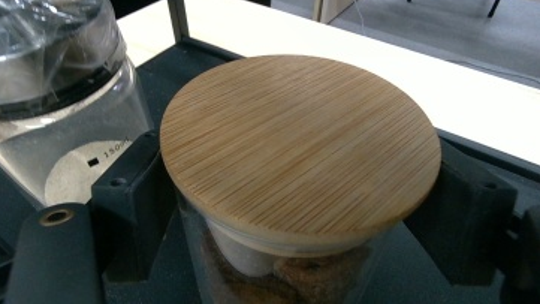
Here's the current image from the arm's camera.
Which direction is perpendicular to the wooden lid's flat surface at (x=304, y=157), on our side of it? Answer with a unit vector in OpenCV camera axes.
x=0.11, y=-0.64, z=-0.76

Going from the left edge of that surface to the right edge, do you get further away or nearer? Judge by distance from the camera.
further away

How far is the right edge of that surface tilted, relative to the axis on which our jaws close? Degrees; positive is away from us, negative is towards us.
4

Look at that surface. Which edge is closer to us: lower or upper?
the lower edge

